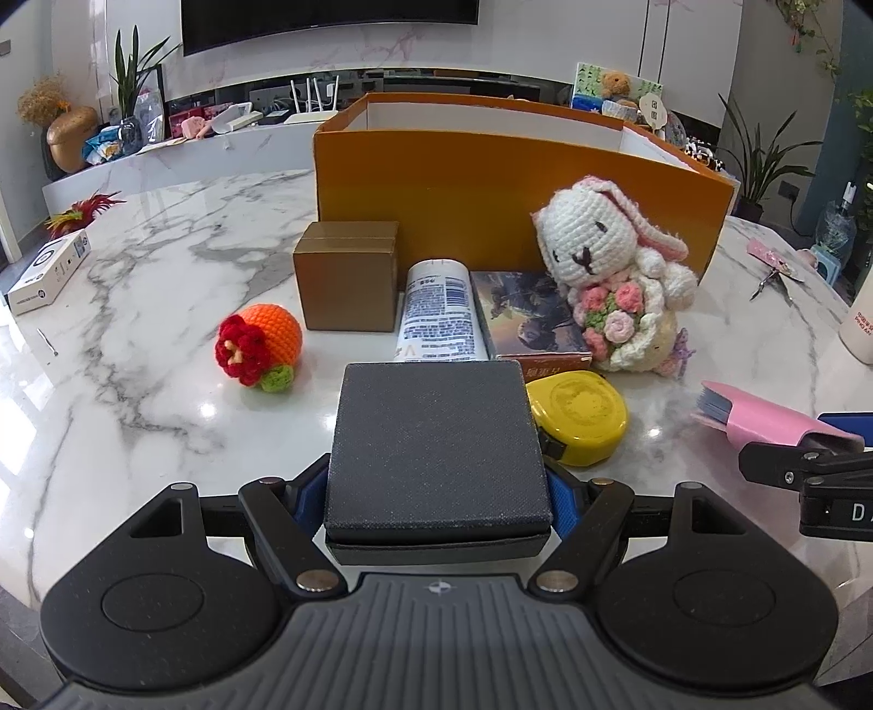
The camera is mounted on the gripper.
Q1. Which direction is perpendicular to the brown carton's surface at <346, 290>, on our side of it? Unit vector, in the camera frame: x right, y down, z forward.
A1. x=0.00, y=0.66, z=-0.75

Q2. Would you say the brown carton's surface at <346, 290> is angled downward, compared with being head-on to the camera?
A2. Yes

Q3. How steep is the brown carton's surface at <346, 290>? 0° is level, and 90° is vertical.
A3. 89°

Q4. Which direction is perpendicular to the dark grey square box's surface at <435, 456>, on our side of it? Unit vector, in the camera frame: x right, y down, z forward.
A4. x=-0.01, y=-0.73, z=-0.69

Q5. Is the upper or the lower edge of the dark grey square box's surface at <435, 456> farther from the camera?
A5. The upper edge

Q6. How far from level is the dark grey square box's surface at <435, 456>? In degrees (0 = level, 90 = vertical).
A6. 3°

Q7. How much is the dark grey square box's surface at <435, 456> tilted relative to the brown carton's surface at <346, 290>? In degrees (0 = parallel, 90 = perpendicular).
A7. 88°

